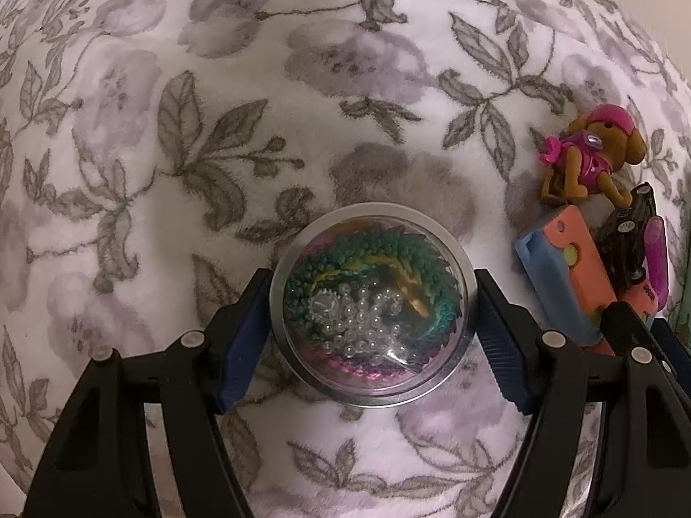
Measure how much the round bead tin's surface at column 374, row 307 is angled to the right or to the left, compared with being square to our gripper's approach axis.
right by 4°
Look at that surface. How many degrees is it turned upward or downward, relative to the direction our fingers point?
up by 30°
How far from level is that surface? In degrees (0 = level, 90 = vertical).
4°
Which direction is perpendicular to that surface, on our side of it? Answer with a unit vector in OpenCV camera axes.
(0.00, -0.06, -1.00)
